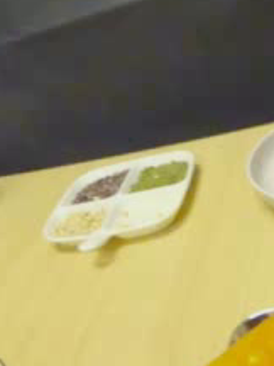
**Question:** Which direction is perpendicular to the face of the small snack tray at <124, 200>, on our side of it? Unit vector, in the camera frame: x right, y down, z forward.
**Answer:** (-0.40, -0.83, -0.39)

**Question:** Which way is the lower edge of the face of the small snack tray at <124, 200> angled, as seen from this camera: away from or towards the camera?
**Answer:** towards the camera

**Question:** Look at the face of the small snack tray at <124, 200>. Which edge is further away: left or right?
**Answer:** the left edge

